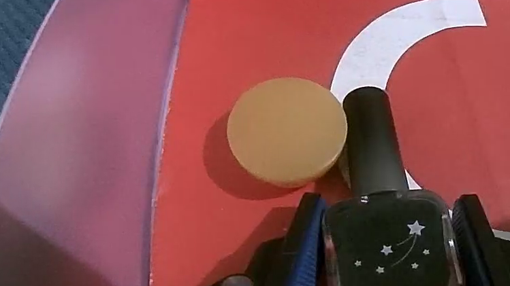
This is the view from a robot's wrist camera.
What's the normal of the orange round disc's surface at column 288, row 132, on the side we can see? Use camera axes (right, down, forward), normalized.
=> (-0.13, -0.44, -0.89)
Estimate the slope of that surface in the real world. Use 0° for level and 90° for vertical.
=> 6°
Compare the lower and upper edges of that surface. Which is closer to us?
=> Lower
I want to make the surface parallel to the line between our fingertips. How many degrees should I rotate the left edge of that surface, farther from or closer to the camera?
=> Turn it 7° farther from the camera
